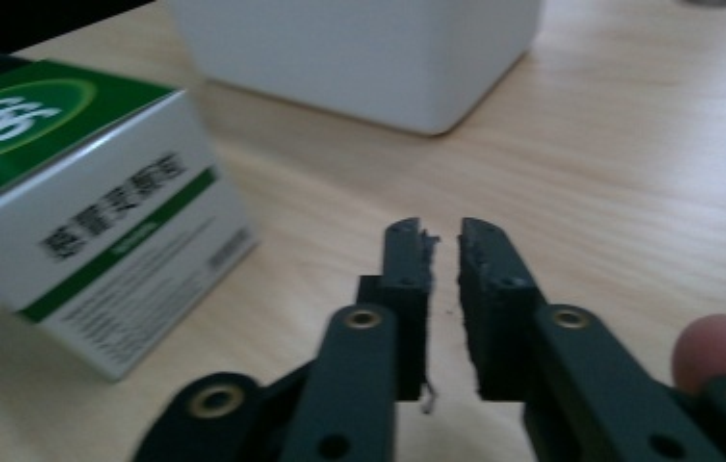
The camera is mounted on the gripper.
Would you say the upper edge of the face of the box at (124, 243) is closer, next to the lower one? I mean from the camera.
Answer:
yes
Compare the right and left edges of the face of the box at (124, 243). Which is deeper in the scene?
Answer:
right
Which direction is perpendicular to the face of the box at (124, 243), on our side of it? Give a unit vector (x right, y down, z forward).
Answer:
x=0.82, y=0.28, z=-0.51
